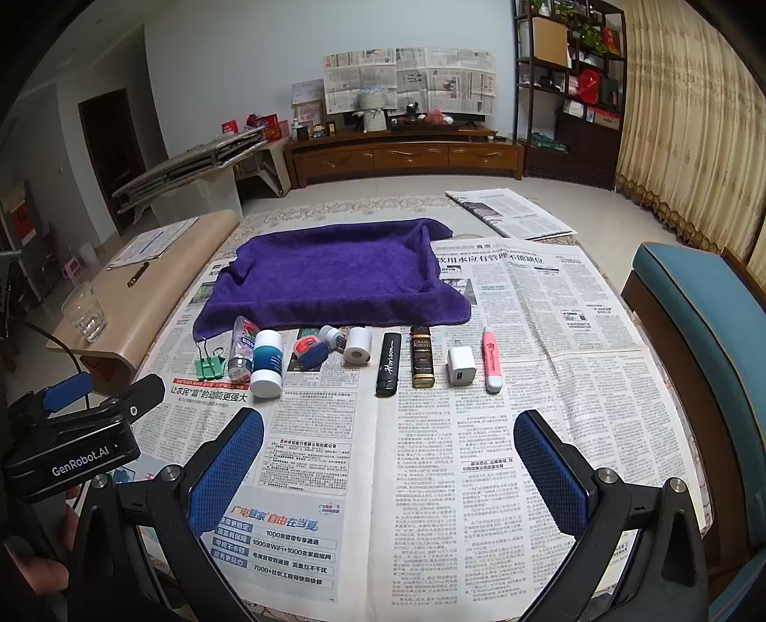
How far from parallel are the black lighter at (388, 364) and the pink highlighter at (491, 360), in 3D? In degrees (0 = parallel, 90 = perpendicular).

2°

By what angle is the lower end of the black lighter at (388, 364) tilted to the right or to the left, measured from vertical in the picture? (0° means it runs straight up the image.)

7° left

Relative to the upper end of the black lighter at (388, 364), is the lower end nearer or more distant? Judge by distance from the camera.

nearer

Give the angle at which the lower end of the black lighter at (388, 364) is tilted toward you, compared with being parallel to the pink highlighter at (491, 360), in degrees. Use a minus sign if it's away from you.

-1

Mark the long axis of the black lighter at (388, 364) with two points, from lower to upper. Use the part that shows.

(384, 397) and (392, 332)

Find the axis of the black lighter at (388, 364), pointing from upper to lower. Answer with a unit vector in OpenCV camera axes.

(-0.11, 0.70, -0.71)

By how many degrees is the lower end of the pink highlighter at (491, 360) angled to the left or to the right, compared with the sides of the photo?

7° right

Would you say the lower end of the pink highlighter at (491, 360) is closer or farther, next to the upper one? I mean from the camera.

closer

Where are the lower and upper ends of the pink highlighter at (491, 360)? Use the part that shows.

(494, 393) and (487, 327)

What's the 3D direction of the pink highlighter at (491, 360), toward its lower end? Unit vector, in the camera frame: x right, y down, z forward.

(-0.14, 0.68, -0.72)

